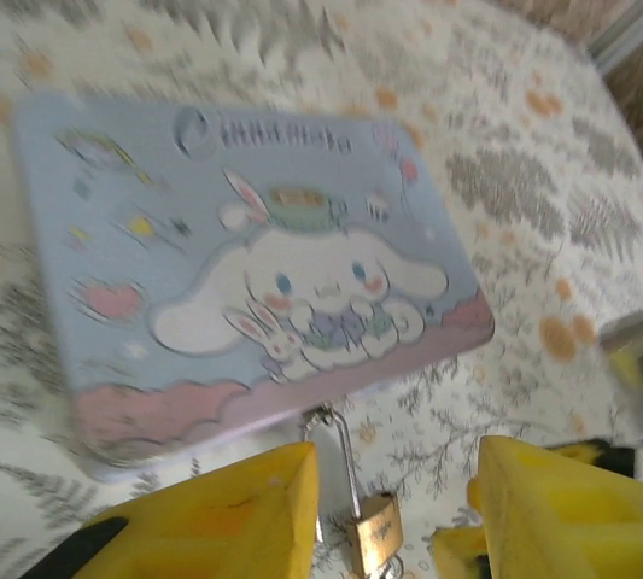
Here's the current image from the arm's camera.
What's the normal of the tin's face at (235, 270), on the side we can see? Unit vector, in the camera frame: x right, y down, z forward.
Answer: x=0.42, y=-0.40, z=-0.81
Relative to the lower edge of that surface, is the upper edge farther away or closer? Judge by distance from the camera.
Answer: farther away
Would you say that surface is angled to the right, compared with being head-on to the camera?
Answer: yep
